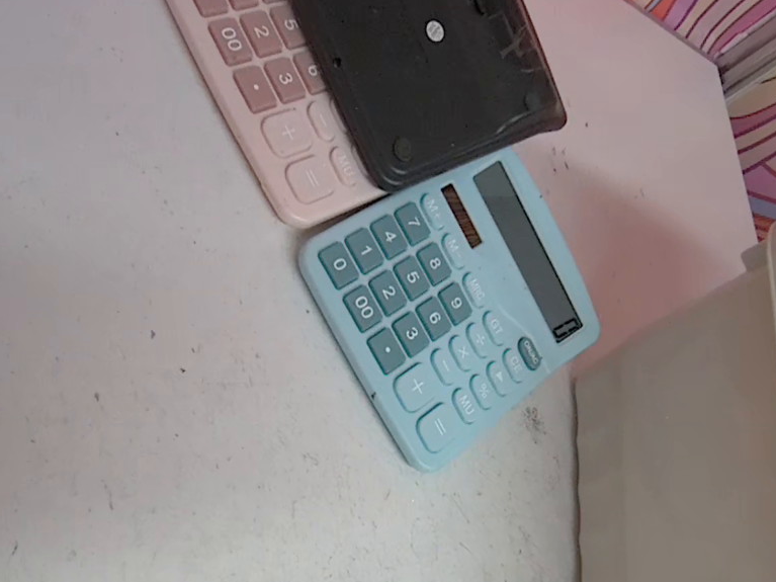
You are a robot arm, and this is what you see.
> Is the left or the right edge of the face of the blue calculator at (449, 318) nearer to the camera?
the left edge
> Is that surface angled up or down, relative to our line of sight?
up
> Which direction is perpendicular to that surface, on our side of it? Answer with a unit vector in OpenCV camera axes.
x=0.50, y=-0.35, z=-0.79
